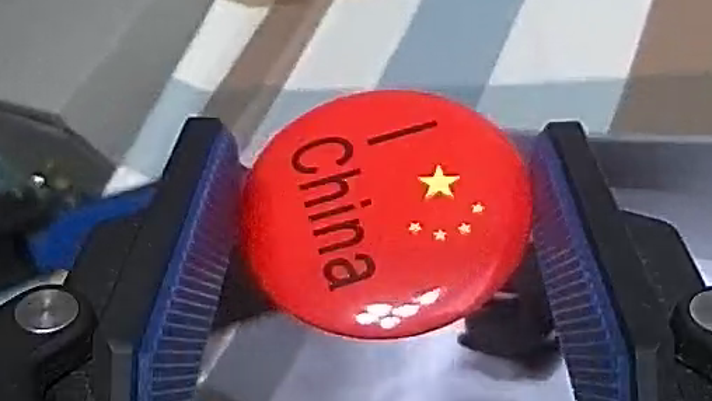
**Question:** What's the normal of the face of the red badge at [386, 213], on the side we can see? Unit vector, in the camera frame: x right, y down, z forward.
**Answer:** (-0.08, -0.49, -0.87)

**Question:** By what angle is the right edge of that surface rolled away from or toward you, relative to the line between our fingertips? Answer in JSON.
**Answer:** {"direction": "toward", "degrees": 4}

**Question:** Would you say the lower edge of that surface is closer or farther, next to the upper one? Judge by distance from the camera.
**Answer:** closer

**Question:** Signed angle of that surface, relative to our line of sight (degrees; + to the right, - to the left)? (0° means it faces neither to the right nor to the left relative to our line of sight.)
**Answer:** -4

